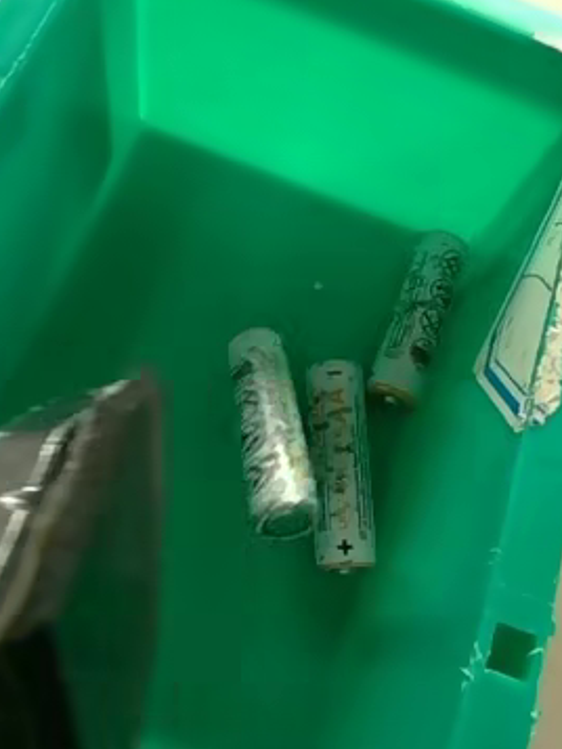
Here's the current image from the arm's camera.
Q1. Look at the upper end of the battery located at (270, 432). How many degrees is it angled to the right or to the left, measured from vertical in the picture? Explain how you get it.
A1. Ends: upper (253, 328); lower (287, 539)
Result: To the left by 9°

